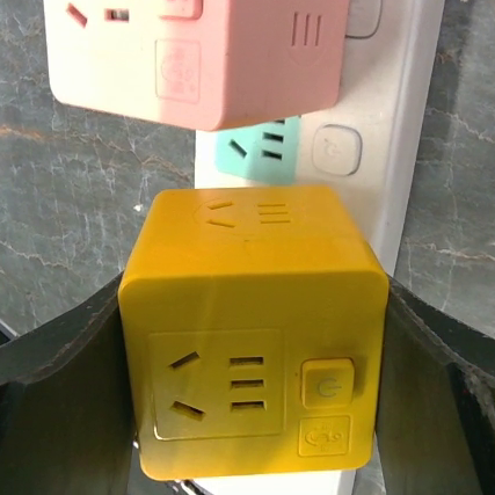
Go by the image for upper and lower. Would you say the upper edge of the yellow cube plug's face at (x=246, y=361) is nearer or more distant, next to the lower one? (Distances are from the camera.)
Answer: nearer
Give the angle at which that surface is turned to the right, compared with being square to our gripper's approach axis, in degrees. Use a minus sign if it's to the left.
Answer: 4
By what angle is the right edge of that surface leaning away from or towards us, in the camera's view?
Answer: 2 degrees away
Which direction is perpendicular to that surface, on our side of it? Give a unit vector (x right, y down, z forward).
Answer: (0.03, 0.34, -0.94)
